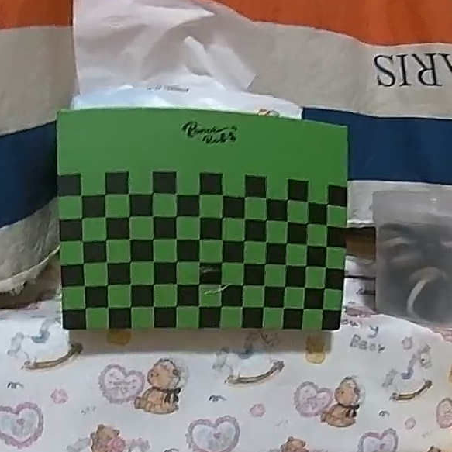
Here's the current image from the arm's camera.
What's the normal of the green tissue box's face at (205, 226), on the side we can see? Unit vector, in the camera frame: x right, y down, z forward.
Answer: [0.22, 0.00, -0.97]
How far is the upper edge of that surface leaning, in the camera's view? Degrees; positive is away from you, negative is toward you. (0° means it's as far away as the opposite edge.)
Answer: 0
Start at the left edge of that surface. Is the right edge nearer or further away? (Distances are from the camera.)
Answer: Further away
